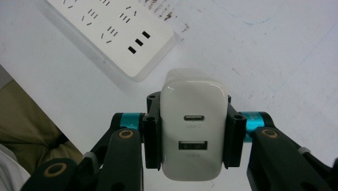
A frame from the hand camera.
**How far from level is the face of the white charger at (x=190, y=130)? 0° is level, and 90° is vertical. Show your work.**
Normal (right, down, forward): (-0.04, 0.22, -0.97)
Up: (-0.11, -0.12, -0.99)
Result: 20°

